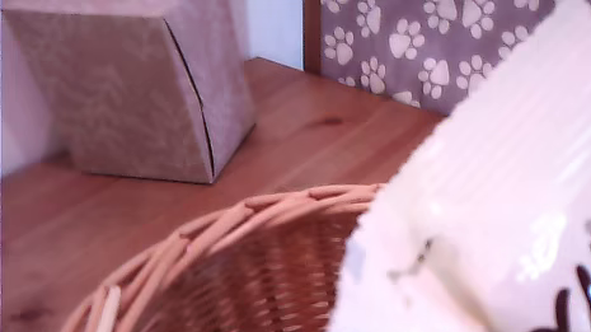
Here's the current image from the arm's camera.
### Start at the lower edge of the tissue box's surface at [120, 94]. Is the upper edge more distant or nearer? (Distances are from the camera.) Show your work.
Normal (right, down, forward): x=-0.36, y=0.55, z=-0.76
Result: nearer

